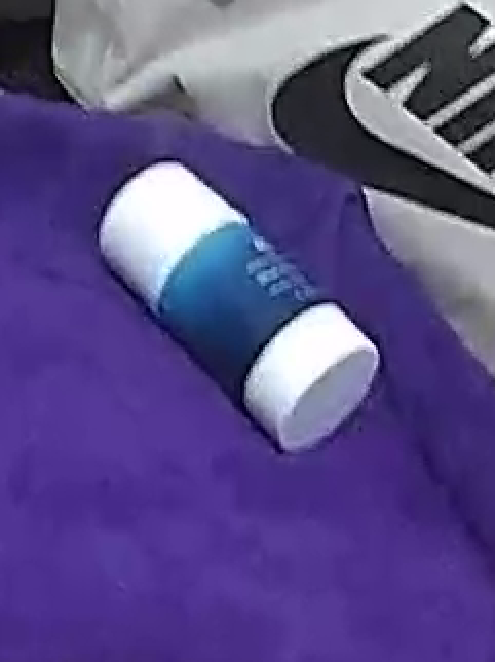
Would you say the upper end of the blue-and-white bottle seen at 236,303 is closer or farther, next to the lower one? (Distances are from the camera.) Farther.
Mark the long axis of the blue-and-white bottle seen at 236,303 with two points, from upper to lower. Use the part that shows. 119,188 and 349,423
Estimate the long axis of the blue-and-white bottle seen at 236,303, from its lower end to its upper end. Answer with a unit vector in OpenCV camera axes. (-0.65, -0.65, 0.38)
